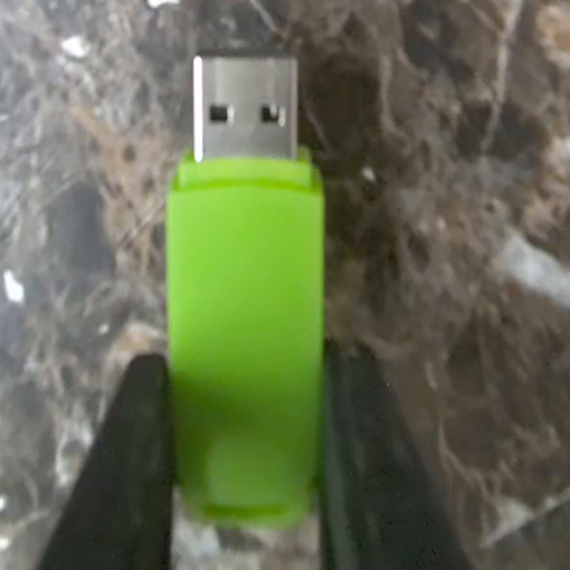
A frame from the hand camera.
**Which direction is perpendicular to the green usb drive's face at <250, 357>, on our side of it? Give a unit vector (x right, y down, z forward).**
x=0.01, y=0.47, z=-0.88

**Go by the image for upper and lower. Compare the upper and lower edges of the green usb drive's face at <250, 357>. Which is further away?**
The lower edge.

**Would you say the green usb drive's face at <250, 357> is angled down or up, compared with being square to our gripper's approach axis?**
Up.

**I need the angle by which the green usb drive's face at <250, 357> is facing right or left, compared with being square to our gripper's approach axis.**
1° left.

